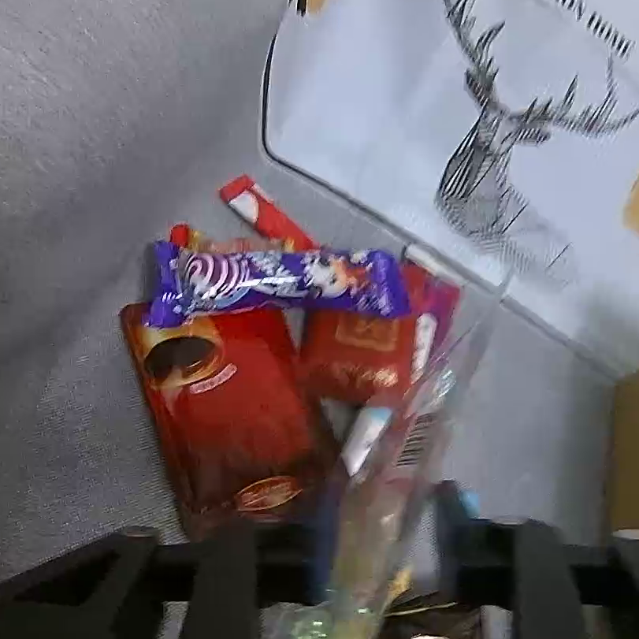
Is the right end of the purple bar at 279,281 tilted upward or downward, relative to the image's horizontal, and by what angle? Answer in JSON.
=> {"direction": "none", "degrees": 0}
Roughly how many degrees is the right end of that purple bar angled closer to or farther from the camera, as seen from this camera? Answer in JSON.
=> {"direction": "farther", "degrees": 20}
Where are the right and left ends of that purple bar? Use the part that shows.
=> 412,282 and 147,281
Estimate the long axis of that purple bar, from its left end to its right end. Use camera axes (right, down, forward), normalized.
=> [0.92, -0.02, 0.39]
